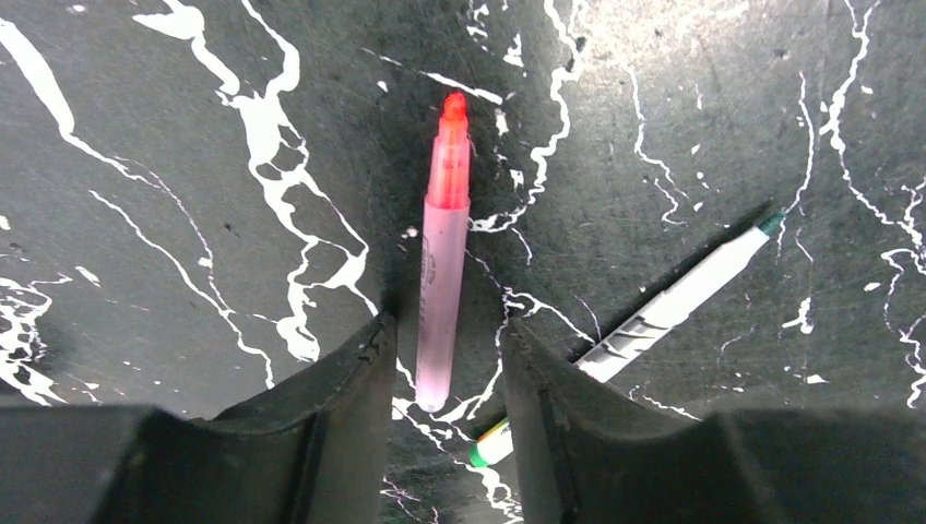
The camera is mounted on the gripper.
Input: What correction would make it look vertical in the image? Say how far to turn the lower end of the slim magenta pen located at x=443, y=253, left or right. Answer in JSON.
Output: {"turn": "right", "degrees": 5}
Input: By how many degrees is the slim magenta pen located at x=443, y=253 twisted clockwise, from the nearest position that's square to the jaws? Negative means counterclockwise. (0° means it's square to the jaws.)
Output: 5
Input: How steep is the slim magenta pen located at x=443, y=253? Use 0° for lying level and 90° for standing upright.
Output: 1 deg
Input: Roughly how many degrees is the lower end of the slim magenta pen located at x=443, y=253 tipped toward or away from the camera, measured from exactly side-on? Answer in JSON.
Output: {"direction": "away", "degrees": 40}
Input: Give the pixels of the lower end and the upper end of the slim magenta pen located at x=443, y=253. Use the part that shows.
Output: x=430, y=412 and x=457, y=93
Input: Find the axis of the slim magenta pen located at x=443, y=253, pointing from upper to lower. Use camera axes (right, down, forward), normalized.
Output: x=-0.09, y=0.80, z=0.59
